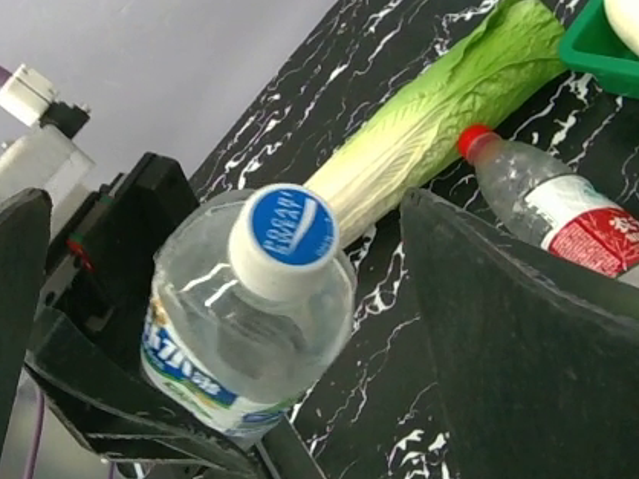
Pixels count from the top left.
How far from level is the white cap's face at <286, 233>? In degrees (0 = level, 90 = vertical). 51°
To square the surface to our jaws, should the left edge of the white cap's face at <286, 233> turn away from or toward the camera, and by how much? turn it away from the camera by 7°
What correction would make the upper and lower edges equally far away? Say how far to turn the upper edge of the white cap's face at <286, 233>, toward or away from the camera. turn it toward the camera by 18°
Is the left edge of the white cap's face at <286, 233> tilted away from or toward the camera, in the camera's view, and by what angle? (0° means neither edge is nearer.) toward the camera by 12°
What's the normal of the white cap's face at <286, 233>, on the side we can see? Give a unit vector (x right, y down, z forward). [0.24, -0.29, -0.92]
